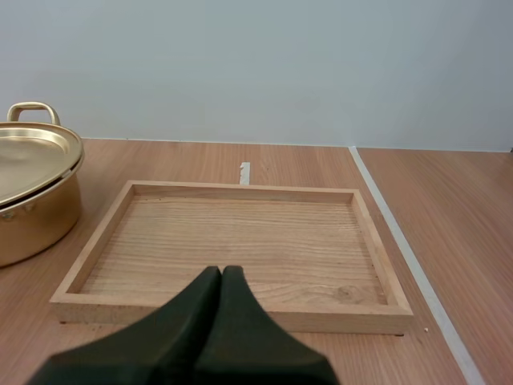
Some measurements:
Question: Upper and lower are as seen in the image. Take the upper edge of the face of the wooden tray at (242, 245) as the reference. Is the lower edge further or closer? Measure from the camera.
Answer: Closer

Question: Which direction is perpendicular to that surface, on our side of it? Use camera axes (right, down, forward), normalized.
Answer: [0.03, -0.81, -0.58]

